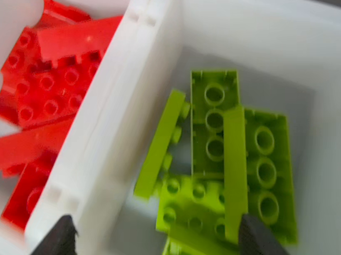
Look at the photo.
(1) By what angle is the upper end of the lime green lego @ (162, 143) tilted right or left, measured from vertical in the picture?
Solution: 22° right
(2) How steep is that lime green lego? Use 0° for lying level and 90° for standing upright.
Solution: 4°
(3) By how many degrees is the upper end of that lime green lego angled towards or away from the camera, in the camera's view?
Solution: 8° away
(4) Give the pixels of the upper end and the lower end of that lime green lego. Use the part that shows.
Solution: (183, 92) and (140, 198)
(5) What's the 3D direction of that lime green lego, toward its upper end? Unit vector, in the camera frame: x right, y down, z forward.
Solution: (0.39, -0.90, 0.19)
